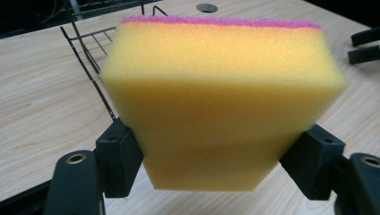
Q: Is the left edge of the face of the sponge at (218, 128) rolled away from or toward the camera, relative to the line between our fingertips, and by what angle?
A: 2° away
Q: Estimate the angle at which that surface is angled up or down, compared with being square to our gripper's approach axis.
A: 35° down
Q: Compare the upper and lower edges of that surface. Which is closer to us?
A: upper
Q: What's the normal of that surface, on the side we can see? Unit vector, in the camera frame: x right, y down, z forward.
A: x=-0.03, y=0.79, z=-0.61
